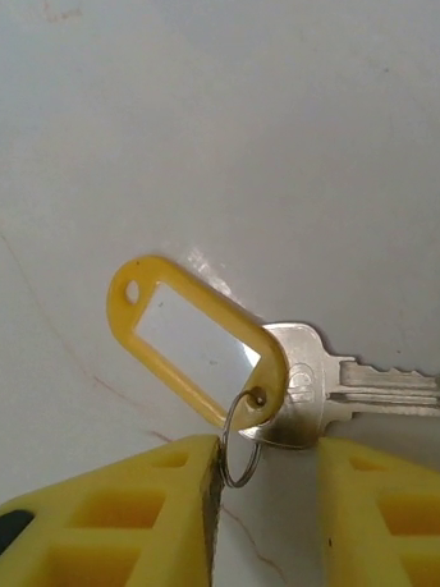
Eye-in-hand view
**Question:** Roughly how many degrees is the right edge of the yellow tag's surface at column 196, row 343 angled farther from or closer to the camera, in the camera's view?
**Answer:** 33 degrees closer

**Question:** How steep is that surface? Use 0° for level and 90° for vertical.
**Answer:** 1 degree

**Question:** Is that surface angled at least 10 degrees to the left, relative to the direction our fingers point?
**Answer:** yes

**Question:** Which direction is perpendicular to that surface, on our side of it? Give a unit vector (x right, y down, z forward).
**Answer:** (-0.50, 0.00, -0.87)

